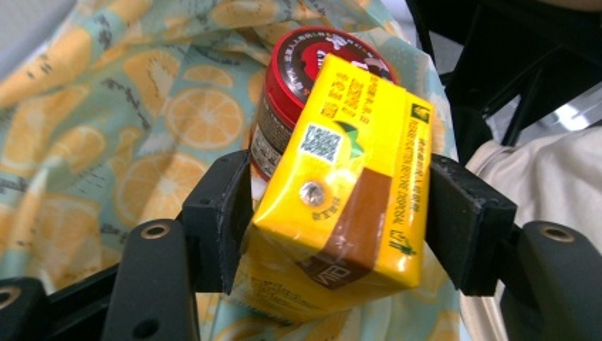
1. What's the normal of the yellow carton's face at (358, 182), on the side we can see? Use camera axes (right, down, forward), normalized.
x=0.30, y=-0.45, z=-0.84
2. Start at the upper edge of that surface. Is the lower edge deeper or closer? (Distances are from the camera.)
Closer
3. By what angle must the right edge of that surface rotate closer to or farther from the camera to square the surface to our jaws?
Turn it closer to the camera by 18°
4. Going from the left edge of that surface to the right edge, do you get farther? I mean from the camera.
Yep
